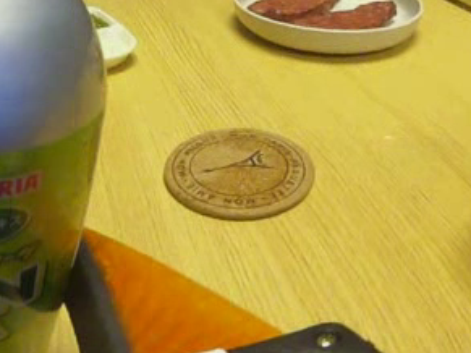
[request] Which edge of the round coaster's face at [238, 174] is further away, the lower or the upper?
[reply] Upper
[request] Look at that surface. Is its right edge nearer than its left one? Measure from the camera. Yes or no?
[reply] No
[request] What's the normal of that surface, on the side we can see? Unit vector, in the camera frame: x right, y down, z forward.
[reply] (0.14, -0.76, -0.63)
